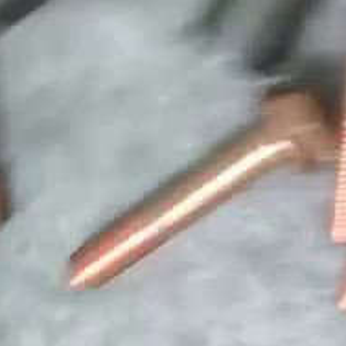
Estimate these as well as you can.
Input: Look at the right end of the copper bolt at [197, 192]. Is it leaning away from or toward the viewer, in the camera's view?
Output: Toward the viewer
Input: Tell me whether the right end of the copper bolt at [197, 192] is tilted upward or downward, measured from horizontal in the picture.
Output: Upward
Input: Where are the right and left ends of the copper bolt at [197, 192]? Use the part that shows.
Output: [320, 110] and [66, 281]
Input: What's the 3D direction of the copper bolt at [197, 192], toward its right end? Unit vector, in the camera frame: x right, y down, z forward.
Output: (0.68, -0.52, -0.52)
